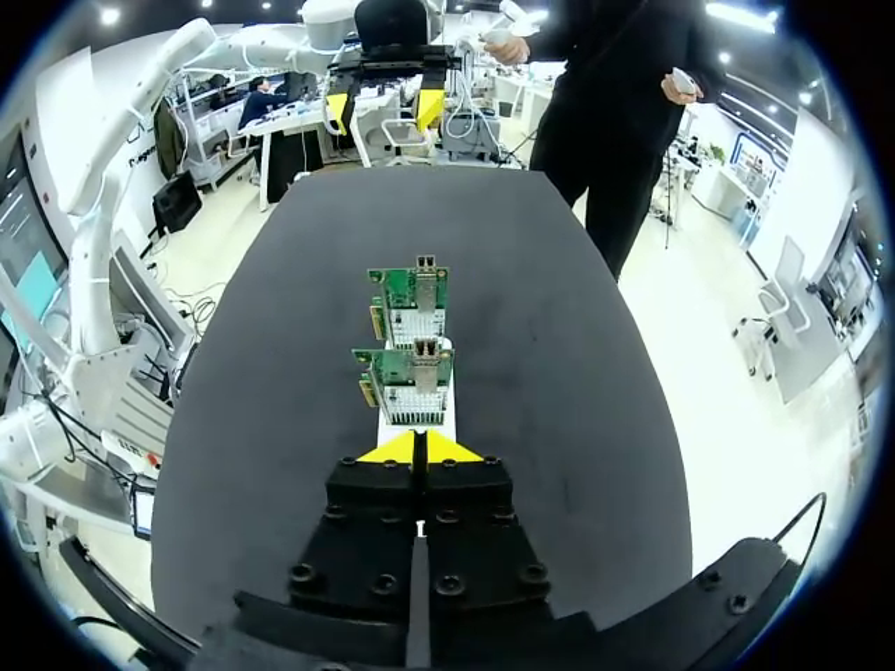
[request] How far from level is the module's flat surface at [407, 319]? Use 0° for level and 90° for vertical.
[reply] 85 deg.
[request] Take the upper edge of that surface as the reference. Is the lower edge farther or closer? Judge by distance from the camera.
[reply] Farther.
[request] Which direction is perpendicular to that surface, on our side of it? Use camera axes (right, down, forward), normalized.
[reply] (-0.01, 0.77, -0.64)
